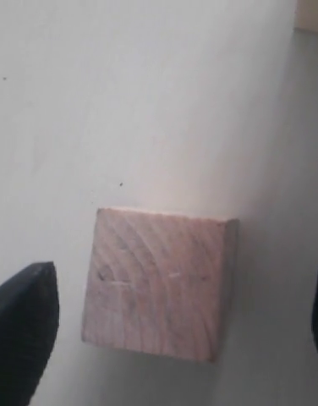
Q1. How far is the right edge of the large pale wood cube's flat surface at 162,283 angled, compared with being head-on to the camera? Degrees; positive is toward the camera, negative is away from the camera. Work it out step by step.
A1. Normal (right, down, forward): [-0.26, -0.05, -0.96]
Result: 15

